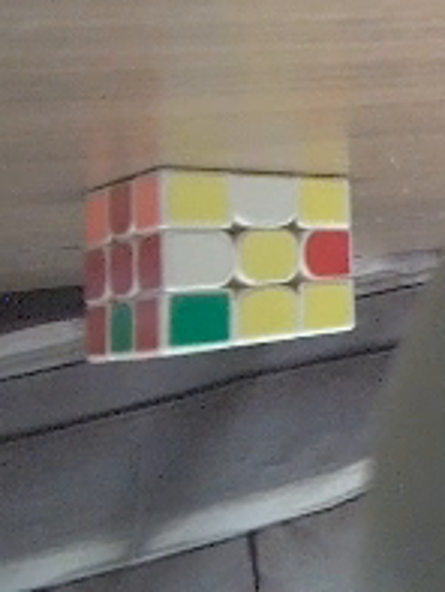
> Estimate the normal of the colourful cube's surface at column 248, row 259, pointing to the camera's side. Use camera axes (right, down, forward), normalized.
x=0.38, y=-0.04, z=-0.92
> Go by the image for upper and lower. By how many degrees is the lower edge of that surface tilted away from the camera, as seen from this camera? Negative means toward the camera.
-4
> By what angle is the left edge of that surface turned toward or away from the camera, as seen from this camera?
23 degrees toward the camera
